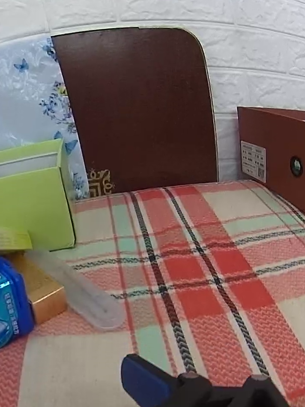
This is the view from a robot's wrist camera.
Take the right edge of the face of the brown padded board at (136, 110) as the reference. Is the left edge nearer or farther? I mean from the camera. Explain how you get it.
Normal (right, down, forward): [0.23, 0.31, -0.92]
Result: Nearer
